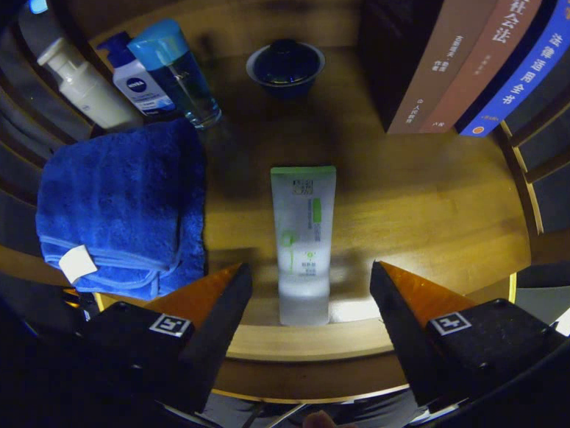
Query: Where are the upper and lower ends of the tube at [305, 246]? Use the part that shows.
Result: [306, 165] and [304, 326]
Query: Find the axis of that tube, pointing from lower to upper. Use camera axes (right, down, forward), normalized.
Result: (0.04, -0.98, 0.19)
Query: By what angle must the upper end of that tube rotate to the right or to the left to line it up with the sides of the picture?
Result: Turn it left by 1°
